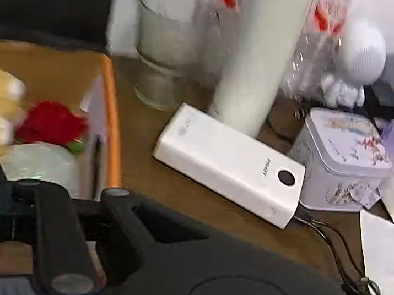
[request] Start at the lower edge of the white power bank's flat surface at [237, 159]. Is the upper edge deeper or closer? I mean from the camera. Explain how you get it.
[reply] Normal (right, down, forward): [0.30, -0.68, -0.67]
Result: Deeper.
